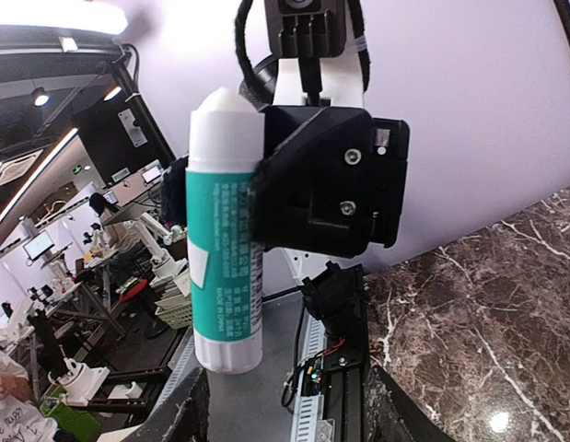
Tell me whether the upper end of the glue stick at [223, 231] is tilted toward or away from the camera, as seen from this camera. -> Toward
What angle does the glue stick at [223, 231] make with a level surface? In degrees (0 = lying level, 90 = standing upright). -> 61°
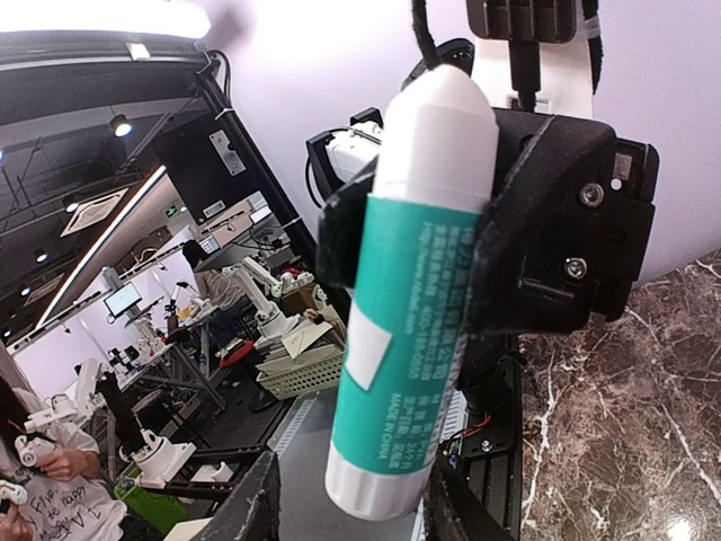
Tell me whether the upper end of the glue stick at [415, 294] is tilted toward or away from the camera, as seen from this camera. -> Toward
